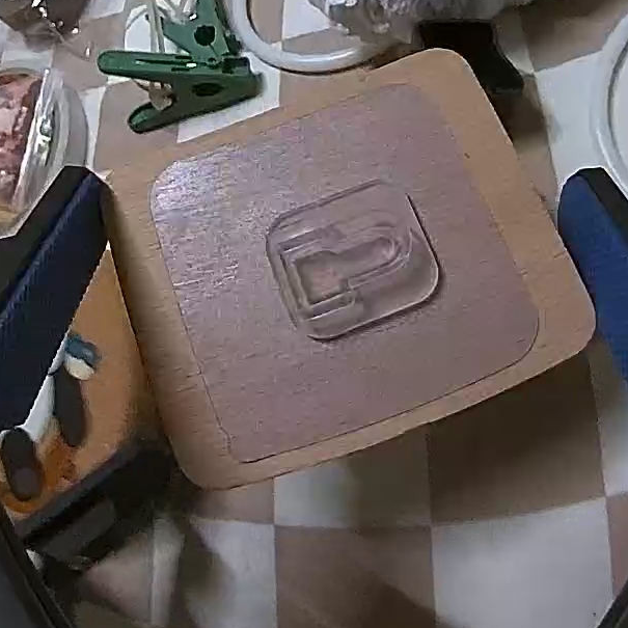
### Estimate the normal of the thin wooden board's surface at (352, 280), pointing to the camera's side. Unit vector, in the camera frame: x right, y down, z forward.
x=-0.16, y=-0.11, z=-0.98

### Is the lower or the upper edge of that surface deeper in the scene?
Upper

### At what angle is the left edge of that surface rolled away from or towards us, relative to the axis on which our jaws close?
Away by 7 deg

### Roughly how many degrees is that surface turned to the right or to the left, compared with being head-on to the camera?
Left by 6 deg

